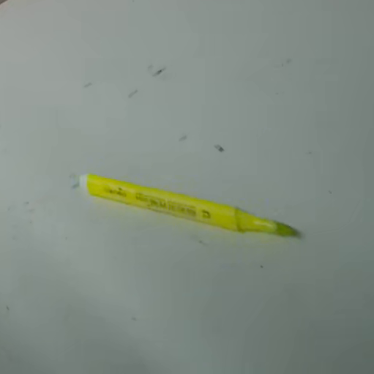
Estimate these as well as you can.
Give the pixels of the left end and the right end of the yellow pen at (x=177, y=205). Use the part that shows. (x=80, y=182) and (x=298, y=234)
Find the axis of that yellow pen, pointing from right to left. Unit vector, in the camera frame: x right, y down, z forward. (-0.98, -0.08, 0.19)
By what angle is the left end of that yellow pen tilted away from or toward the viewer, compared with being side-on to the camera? away by 12°
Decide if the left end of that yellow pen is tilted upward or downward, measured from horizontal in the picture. up
